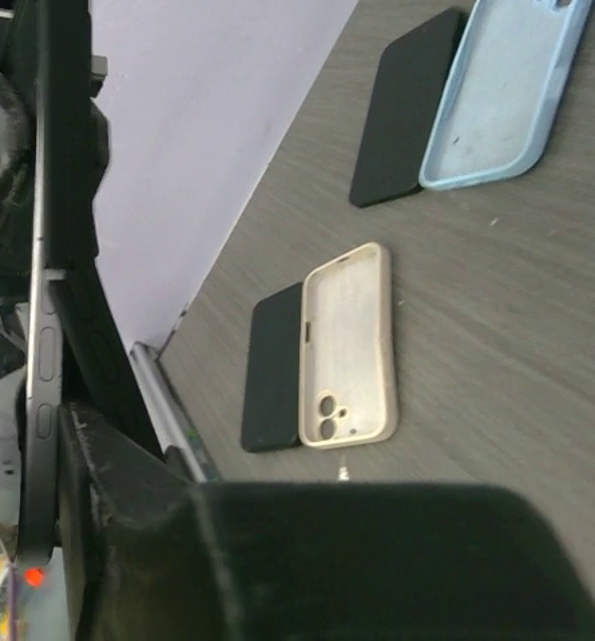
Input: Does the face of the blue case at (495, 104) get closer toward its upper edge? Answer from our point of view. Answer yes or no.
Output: no
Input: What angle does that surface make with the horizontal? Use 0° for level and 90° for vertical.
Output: 1°
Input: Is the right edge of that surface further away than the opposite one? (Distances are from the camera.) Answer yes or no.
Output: no
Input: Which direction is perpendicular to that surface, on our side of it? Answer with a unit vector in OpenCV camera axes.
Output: (-0.76, -0.28, -0.58)
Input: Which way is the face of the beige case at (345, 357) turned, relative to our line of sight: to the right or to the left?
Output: to the left
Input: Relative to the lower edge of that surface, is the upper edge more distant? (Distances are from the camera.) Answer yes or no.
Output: yes
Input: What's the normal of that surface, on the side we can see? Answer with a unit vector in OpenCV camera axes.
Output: (-0.76, -0.30, -0.58)
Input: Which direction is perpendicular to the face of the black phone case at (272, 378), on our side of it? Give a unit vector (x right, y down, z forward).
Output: (-0.74, -0.32, -0.59)
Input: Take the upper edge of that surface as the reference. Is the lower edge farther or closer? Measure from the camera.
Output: closer
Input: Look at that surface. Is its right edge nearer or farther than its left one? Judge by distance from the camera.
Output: nearer
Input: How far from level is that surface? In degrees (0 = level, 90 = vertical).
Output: 2°
